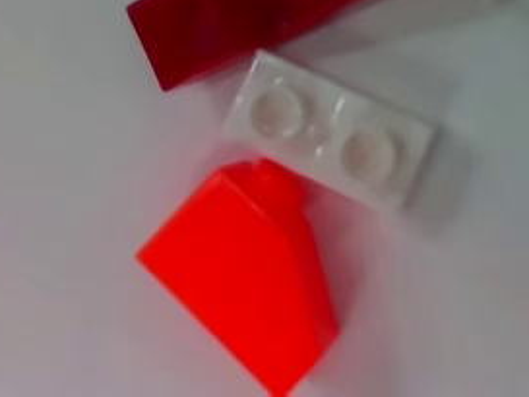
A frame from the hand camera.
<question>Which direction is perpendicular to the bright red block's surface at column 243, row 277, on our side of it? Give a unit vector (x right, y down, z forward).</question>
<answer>(-0.19, 0.11, -0.98)</answer>
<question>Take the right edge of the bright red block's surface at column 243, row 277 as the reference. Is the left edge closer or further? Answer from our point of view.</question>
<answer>further</answer>
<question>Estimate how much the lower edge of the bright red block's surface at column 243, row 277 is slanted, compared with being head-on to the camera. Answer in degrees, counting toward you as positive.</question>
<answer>-10</answer>
